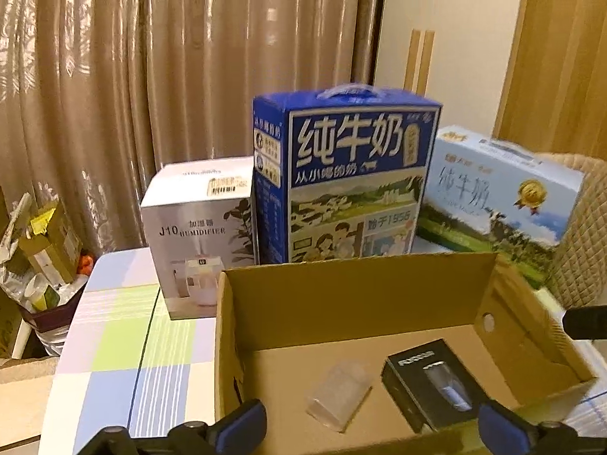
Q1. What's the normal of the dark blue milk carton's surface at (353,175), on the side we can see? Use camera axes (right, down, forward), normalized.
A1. x=0.47, y=0.44, z=-0.77

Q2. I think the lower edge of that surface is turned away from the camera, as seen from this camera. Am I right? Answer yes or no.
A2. yes

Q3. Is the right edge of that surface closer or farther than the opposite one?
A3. farther

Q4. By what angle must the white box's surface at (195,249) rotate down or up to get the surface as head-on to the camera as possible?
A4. turn it 34° up

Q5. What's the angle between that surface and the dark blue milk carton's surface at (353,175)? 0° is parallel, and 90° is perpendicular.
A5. 23°

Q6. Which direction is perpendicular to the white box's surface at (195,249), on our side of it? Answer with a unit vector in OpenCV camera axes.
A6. x=0.07, y=0.50, z=-0.86

